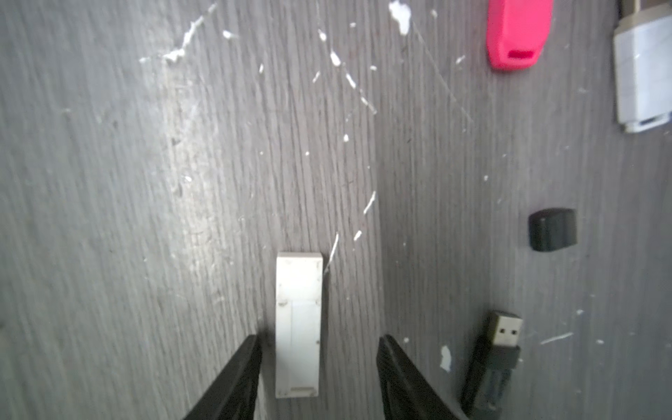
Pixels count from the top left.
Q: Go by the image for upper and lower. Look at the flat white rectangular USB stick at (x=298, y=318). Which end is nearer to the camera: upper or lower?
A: the upper end
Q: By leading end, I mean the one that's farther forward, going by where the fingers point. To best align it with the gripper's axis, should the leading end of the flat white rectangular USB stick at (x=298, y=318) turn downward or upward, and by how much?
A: turn it downward by 72°
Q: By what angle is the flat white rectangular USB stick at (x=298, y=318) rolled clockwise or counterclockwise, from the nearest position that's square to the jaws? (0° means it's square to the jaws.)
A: clockwise by 2°
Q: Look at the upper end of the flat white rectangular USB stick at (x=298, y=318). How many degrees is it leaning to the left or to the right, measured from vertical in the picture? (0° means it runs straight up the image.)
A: to the right by 1°
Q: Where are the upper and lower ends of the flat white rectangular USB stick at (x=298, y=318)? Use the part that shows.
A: (x=300, y=252) and (x=296, y=398)
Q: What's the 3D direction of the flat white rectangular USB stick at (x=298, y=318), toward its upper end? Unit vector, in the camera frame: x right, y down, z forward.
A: (0.05, -0.99, -0.13)
